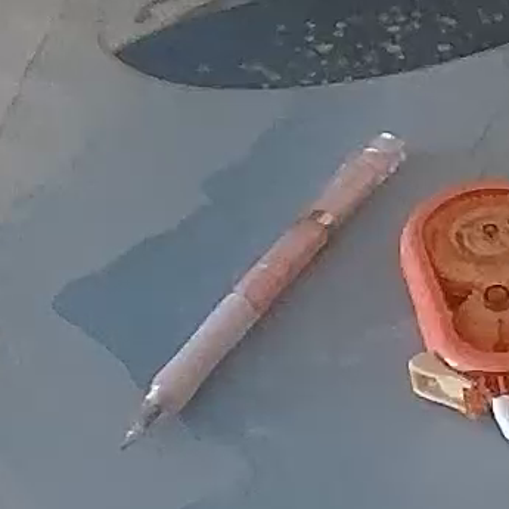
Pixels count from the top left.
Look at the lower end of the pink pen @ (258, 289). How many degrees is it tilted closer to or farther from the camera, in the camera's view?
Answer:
closer by 33 deg
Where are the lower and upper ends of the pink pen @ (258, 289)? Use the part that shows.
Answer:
(124, 447) and (399, 138)
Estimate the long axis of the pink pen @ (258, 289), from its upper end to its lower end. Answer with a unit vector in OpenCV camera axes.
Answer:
x=-0.57, y=0.62, z=-0.54
